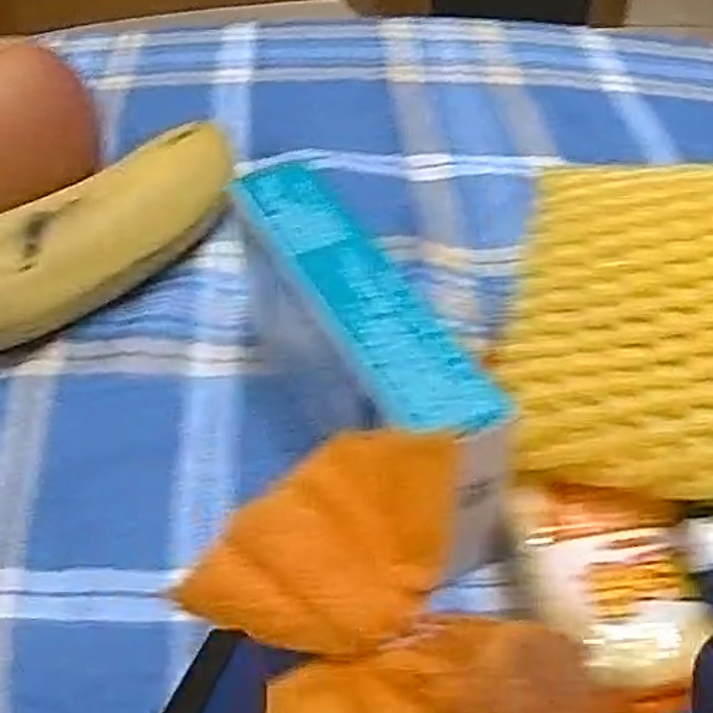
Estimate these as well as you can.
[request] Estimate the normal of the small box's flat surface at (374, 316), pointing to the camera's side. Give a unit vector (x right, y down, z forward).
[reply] x=-0.03, y=-0.69, z=-0.73
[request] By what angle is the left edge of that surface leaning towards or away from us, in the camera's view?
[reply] Away by 1°
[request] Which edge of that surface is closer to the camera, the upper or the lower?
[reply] Lower
